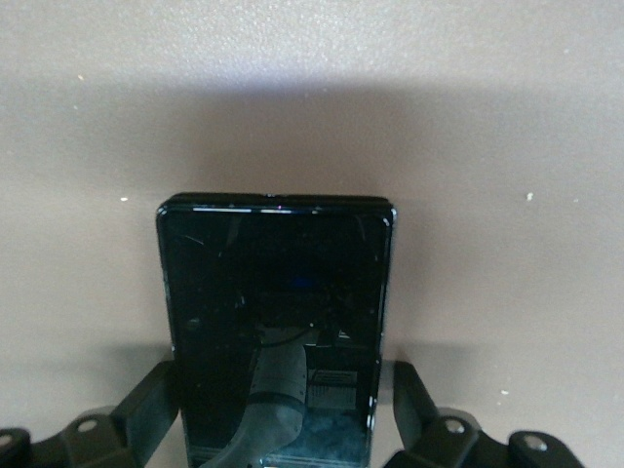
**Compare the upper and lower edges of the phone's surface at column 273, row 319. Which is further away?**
the lower edge

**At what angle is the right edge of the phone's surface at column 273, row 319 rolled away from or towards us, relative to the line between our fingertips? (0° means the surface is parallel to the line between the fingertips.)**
2 deg towards us

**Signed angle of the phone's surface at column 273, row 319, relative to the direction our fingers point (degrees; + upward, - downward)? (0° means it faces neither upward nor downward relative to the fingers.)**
-13

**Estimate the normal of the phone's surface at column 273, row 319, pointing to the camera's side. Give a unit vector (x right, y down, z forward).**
x=-0.03, y=0.33, z=-0.94

